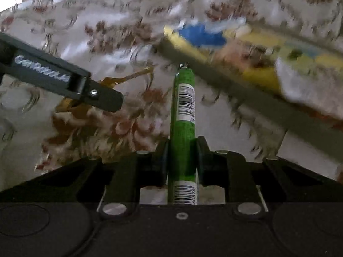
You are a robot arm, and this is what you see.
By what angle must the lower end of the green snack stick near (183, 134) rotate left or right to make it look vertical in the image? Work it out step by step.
Ends: lower (183, 204); upper (183, 64)
Result: 0°.
